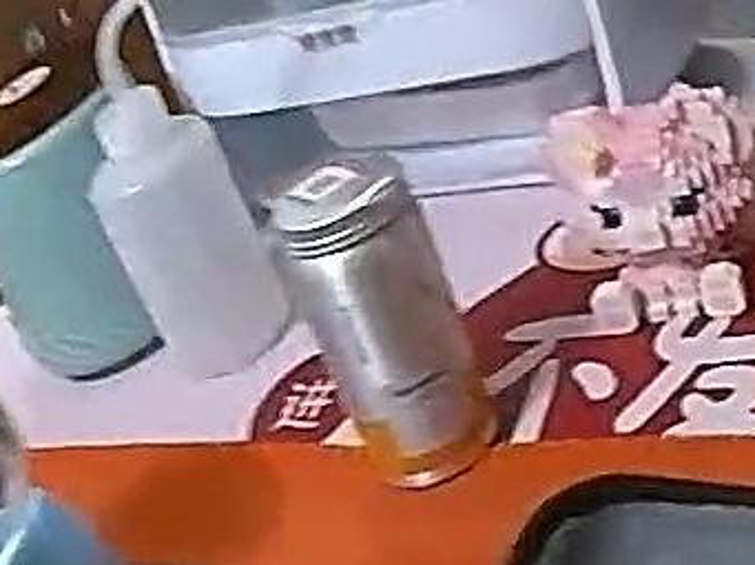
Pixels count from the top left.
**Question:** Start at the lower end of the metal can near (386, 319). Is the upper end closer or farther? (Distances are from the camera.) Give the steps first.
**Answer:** Ends: upper (323, 162); lower (455, 474)
Axis, lower to upper (right, down, forward): [-0.38, -0.84, -0.39]
Result: closer

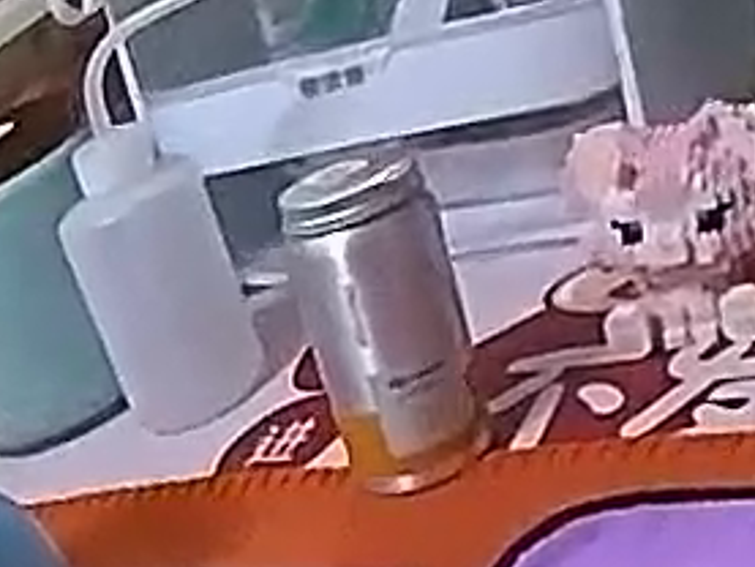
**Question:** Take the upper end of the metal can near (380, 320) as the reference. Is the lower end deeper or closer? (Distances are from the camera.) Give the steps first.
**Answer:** Ends: lower (426, 481); upper (338, 159)
Axis, upper to lower (right, down, forward): [0.29, 0.92, 0.28]
Result: deeper

